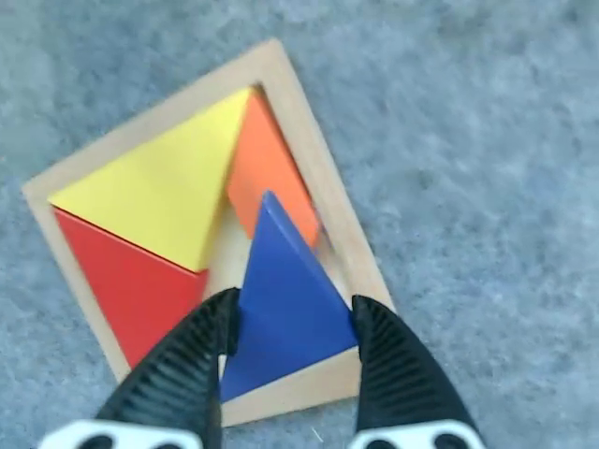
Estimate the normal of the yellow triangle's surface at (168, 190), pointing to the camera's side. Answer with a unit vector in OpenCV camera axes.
(-0.28, 0.18, -0.94)
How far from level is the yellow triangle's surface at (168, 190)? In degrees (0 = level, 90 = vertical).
2°
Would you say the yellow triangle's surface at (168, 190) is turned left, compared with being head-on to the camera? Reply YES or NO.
YES
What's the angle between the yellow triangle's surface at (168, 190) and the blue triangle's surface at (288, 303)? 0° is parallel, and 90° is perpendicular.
8°
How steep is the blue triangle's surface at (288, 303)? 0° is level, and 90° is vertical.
7°
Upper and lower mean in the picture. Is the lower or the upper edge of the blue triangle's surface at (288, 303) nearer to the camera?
Upper
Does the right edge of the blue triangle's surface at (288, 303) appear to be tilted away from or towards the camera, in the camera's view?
Towards
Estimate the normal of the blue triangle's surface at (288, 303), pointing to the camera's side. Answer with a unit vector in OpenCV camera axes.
(-0.22, 0.31, -0.92)
